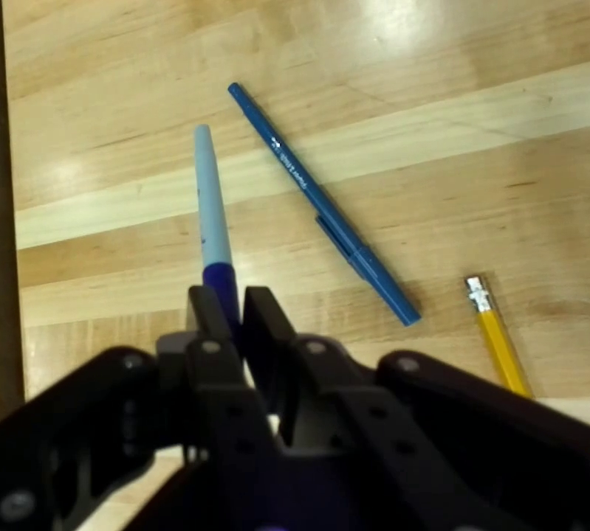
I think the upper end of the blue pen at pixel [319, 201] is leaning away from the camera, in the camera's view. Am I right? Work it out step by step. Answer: Ends: upper [231, 84]; lower [411, 324]
Axis, lower to upper (right, down, forward): (-0.54, -0.81, 0.22)
Result: yes
